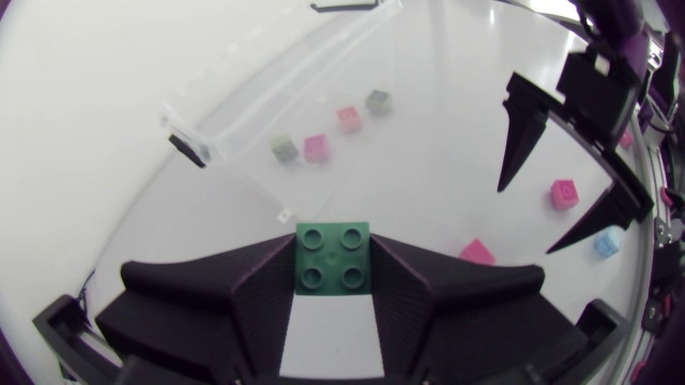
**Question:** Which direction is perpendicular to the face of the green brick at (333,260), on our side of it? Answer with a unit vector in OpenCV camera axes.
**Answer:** [-0.01, -0.32, -0.95]

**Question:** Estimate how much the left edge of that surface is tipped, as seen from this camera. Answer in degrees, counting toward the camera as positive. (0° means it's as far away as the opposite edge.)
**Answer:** -2

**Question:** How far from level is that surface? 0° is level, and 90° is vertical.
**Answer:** 18°

